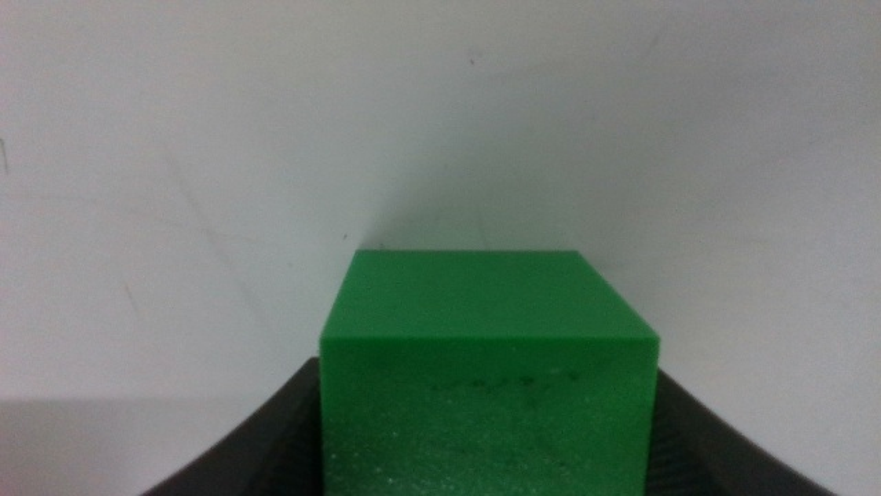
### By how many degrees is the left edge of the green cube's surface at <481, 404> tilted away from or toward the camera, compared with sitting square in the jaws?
3 degrees toward

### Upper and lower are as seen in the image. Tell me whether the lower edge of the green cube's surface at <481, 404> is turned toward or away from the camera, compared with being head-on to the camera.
Away

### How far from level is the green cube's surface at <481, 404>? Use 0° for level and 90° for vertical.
4 degrees

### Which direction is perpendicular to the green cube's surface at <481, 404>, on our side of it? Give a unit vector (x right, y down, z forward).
[0.04, 0.22, -0.97]

